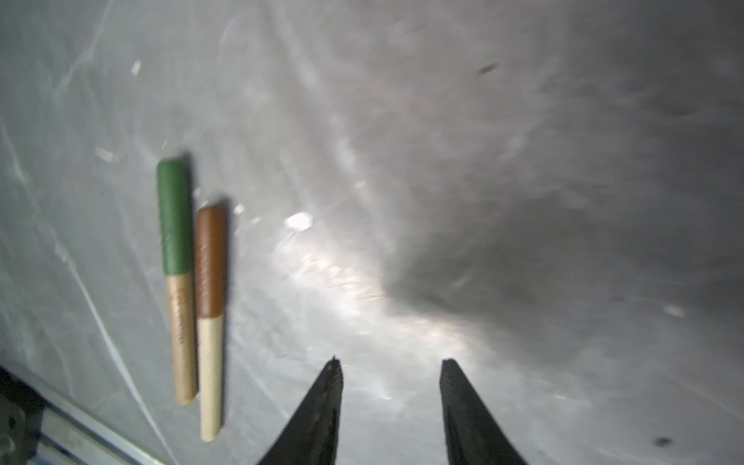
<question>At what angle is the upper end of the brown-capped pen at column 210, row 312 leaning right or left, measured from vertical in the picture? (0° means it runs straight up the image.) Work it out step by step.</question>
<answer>Ends: upper column 211, row 204; lower column 209, row 441
Result: 0°.</answer>
